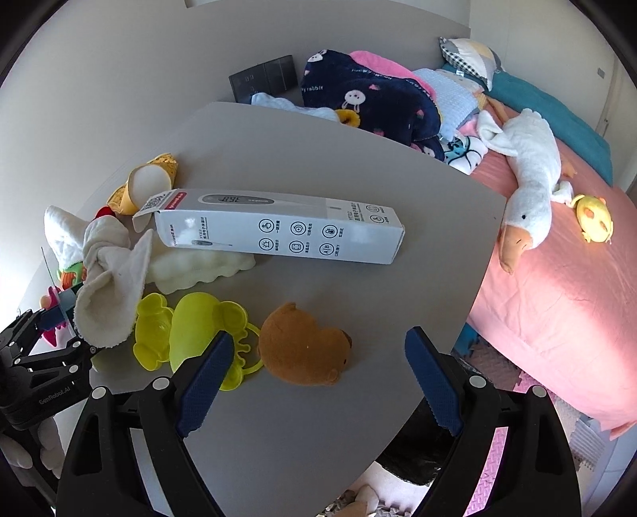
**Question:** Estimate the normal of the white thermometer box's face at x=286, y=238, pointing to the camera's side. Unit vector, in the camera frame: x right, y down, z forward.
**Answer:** [0.03, 0.59, -0.81]

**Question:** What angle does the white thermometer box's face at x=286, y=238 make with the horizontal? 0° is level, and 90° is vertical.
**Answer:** 68°.

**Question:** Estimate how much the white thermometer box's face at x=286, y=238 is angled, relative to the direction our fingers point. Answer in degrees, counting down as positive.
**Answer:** 23

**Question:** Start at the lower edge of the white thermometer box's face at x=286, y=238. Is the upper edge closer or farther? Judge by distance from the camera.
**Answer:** Closer.

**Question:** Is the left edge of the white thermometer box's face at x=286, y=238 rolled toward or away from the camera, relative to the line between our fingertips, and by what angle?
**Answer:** Toward by 2°.

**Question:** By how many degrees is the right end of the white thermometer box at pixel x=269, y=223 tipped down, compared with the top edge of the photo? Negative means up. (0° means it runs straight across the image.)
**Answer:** 5

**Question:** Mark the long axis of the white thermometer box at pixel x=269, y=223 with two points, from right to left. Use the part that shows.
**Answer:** x=404, y=239 and x=135, y=216

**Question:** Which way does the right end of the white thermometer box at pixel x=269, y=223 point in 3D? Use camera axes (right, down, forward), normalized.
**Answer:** [0.99, 0.10, 0.10]

